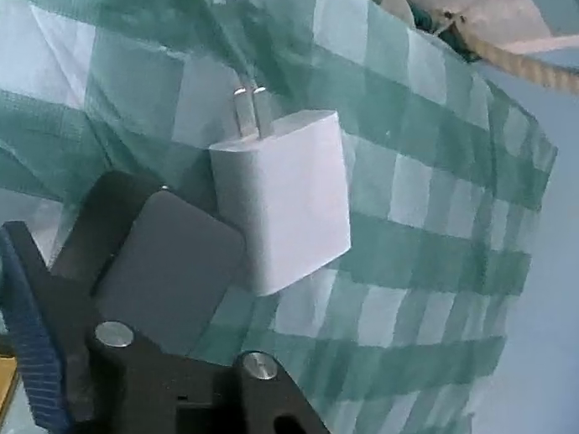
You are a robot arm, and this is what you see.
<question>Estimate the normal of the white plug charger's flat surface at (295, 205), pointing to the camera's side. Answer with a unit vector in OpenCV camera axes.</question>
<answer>[0.64, 0.17, -0.75]</answer>
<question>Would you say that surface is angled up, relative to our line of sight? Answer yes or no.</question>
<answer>No.</answer>
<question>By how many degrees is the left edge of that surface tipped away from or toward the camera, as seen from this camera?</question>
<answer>Toward by 41 degrees.</answer>
